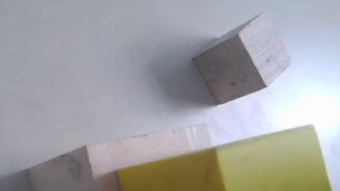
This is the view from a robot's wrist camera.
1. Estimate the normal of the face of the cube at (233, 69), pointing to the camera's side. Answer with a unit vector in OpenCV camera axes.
x=-0.55, y=0.44, z=-0.71
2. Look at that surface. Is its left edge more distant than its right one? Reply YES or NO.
YES
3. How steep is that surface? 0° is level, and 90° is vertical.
89 degrees
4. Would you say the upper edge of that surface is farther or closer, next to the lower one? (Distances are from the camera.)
closer
